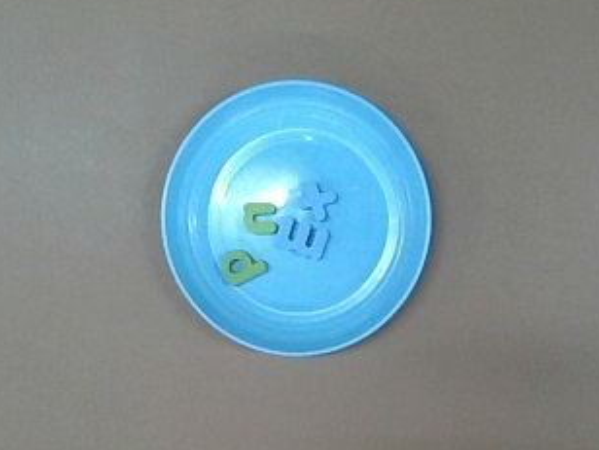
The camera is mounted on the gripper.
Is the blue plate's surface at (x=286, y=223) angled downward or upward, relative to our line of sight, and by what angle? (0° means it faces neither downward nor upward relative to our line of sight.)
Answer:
1° up.
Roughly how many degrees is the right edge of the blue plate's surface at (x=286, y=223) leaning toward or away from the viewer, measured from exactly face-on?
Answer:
3° toward.
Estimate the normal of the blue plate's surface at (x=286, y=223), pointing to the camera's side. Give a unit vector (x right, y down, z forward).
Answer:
(-0.03, -0.02, -1.00)
